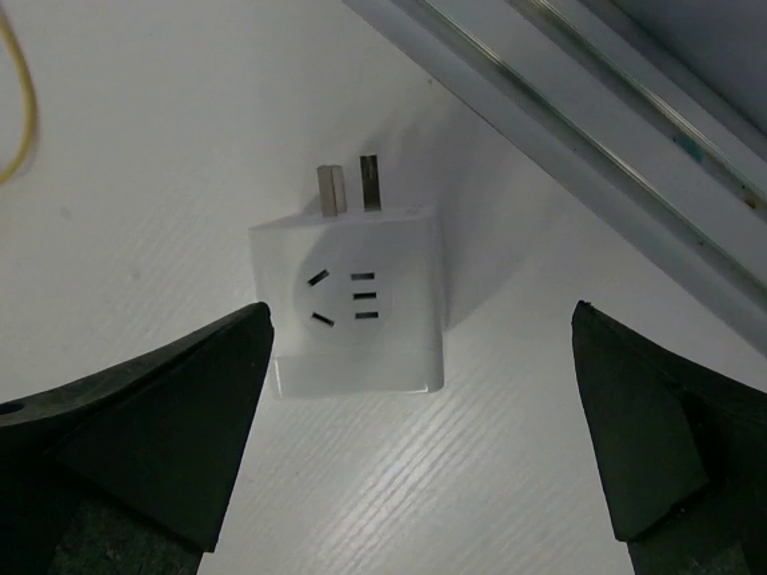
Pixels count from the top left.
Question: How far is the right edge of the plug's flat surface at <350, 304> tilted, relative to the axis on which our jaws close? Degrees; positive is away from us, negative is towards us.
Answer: -2

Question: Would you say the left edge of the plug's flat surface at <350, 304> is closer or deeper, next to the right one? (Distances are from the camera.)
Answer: Deeper

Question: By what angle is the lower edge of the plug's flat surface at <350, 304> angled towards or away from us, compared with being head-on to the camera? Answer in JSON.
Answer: {"direction": "away", "degrees": 15}

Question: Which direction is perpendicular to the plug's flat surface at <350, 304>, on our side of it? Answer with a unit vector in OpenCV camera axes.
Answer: (-0.15, 0.23, -0.96)

